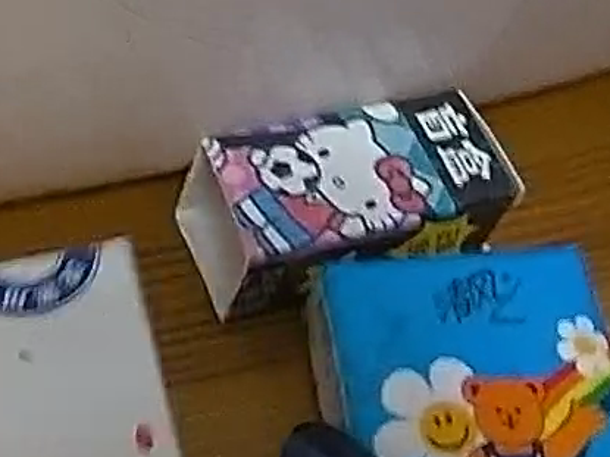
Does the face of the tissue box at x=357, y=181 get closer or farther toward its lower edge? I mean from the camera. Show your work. Normal (right, down, forward): x=0.24, y=-0.57, z=-0.78
Result: Closer
